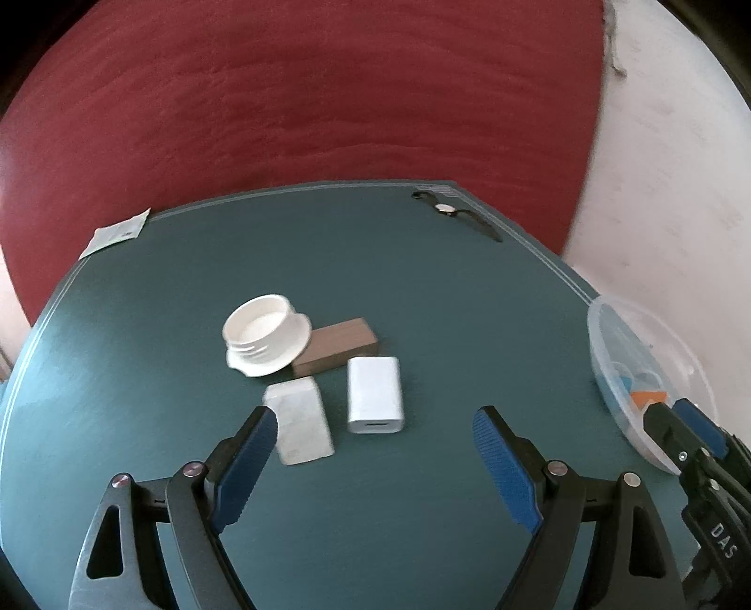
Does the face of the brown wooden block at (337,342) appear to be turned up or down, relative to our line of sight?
Up
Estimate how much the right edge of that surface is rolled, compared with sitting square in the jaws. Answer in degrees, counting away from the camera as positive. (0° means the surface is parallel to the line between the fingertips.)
4
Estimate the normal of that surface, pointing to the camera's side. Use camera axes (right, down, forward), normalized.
[0.08, -0.75, -0.66]
